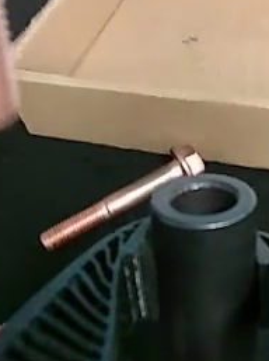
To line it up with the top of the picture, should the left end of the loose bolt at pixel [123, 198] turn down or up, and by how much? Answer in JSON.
{"turn": "up", "degrees": 30}
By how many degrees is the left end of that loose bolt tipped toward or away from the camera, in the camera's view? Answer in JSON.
{"direction": "toward", "degrees": 11}
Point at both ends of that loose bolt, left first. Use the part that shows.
[42, 246] and [199, 154]
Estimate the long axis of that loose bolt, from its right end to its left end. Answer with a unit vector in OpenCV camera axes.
x=-0.85, y=0.49, z=-0.21
